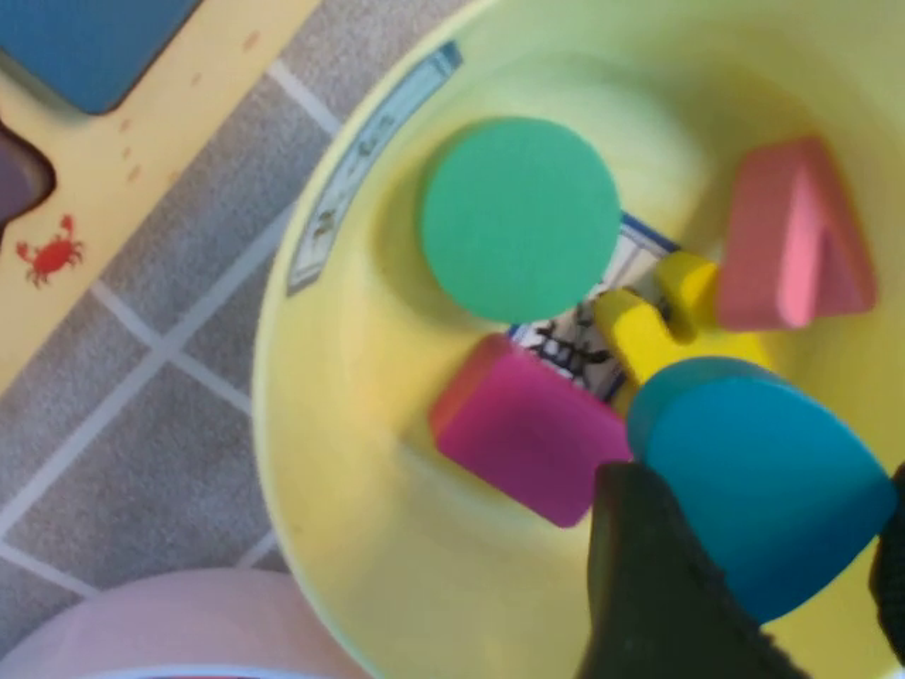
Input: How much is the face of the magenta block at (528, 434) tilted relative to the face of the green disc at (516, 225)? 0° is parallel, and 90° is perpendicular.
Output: 0 deg
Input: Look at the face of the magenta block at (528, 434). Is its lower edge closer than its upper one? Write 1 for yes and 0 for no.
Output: 0
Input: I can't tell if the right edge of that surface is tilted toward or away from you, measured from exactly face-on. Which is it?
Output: away
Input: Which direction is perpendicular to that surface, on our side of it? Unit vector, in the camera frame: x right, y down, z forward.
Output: [0.09, 0.27, -0.96]
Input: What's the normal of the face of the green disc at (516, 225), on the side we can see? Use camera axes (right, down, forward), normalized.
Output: [0.09, 0.27, -0.96]
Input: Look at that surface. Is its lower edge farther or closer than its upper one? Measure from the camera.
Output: farther
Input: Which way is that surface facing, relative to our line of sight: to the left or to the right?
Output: right
